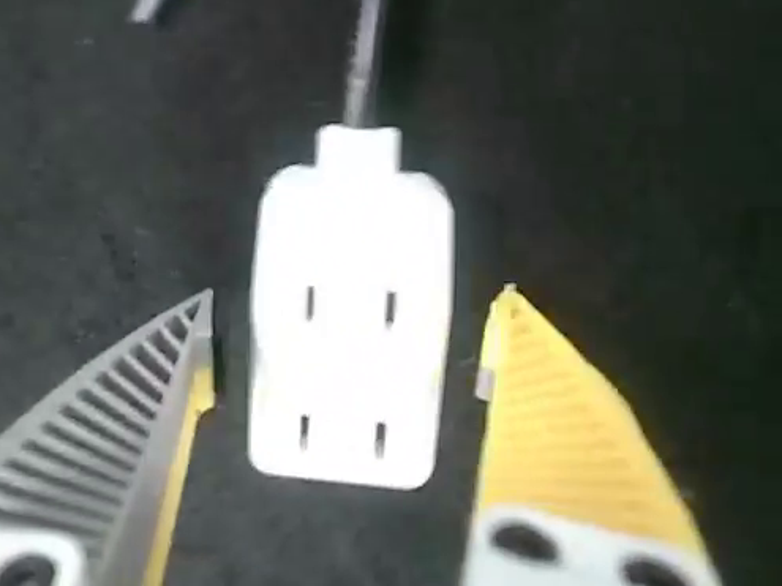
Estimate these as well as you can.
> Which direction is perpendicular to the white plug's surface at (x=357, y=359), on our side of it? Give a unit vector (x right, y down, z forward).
(0.11, 0.25, -0.96)
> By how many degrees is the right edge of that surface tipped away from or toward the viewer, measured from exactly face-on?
Away from the viewer by 4°
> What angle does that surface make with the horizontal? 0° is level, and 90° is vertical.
6°
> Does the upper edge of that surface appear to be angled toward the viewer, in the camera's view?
Yes
